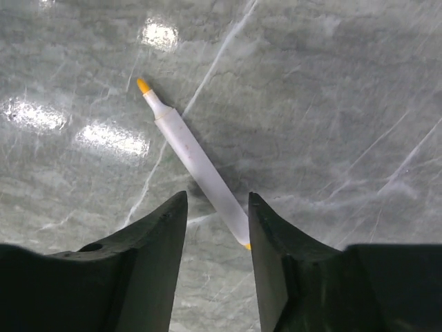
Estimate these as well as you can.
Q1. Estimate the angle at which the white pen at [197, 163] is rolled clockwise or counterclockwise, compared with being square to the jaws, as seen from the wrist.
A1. 33° counterclockwise

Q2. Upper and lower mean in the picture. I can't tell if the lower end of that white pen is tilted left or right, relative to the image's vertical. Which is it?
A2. right

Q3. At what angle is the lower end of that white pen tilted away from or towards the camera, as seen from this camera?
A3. 20° away

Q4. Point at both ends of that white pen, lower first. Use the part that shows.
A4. [254, 245] and [139, 78]

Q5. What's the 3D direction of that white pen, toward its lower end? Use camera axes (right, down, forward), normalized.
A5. [0.51, 0.78, 0.35]

